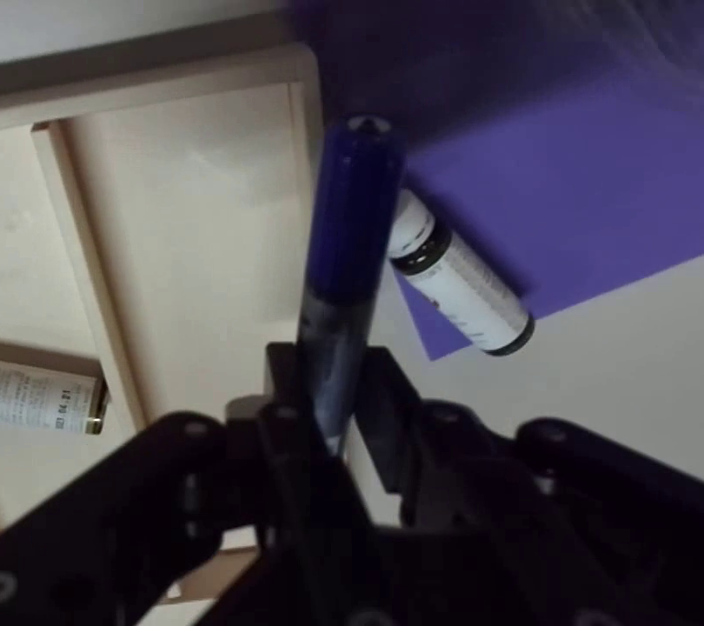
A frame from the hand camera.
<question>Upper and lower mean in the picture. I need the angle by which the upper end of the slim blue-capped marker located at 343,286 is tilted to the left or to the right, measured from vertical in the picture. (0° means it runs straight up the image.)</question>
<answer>Right by 8°</answer>
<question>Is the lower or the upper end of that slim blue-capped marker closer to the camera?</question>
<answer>Upper</answer>
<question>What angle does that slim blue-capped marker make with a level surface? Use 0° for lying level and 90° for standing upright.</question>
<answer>5°</answer>
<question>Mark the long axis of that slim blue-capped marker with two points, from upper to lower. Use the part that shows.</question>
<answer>368,115 and 319,451</answer>
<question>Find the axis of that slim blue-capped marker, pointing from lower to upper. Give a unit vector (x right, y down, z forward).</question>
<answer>x=0.13, y=-0.89, z=-0.44</answer>
